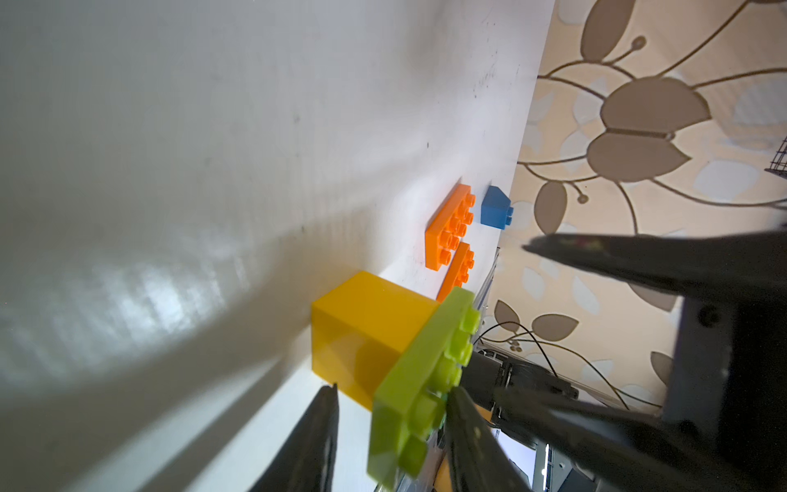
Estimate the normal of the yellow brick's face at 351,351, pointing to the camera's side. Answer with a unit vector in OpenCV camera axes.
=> x=-0.47, y=0.27, z=-0.84
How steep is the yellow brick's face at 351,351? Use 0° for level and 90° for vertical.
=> 88 degrees
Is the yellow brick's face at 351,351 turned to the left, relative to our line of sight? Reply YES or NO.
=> YES
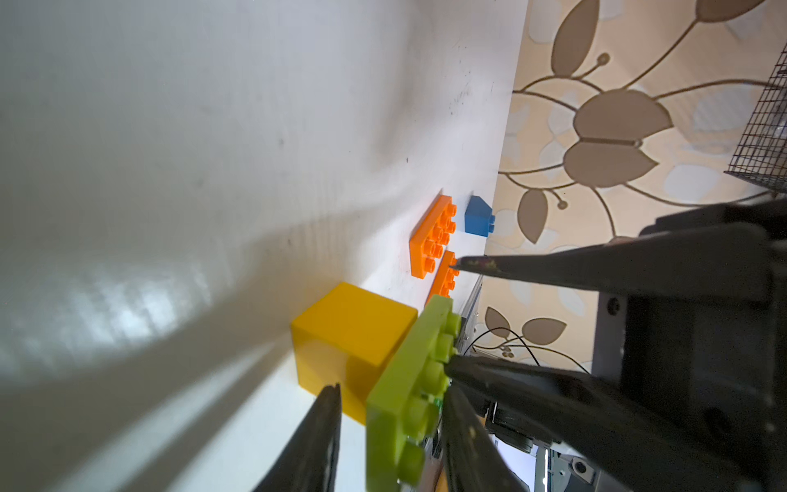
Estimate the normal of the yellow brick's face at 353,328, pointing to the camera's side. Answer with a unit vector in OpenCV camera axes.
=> x=0.00, y=-0.88, z=-0.47
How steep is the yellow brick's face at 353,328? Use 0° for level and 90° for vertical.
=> 88 degrees
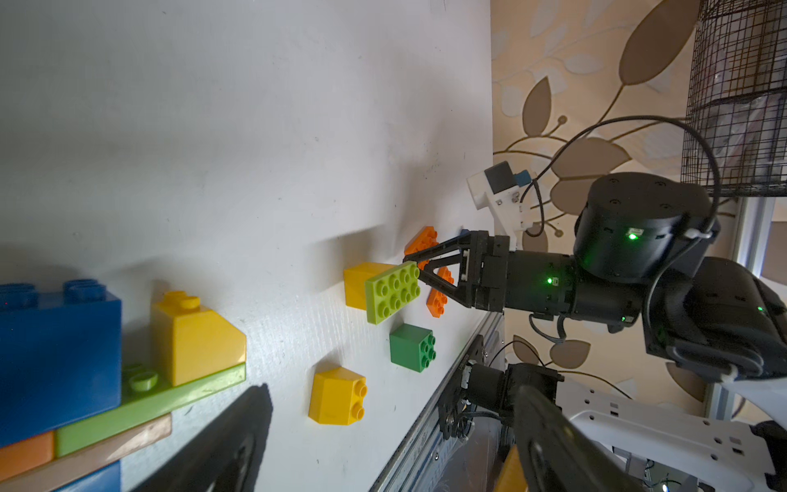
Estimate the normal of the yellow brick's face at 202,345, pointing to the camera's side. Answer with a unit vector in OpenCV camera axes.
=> x=0.82, y=0.04, z=-0.58
